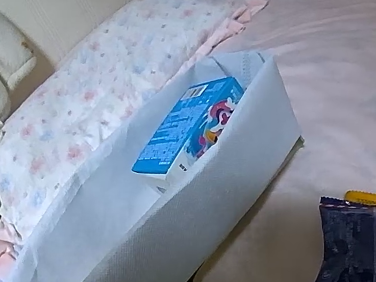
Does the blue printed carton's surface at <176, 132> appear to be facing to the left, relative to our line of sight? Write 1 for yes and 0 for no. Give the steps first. Normal (right, down, forward): x=-0.61, y=-0.63, z=-0.48
Result: 1
